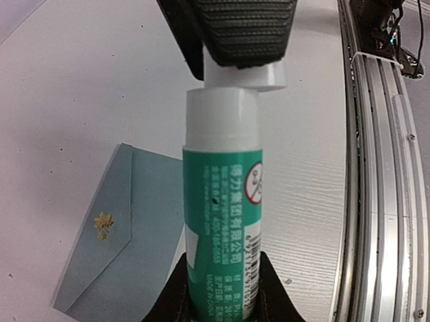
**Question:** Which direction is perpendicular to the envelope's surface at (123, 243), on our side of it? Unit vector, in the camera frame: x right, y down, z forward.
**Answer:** [0.00, -0.46, -0.89]

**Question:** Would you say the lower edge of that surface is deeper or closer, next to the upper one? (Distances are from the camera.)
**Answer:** closer

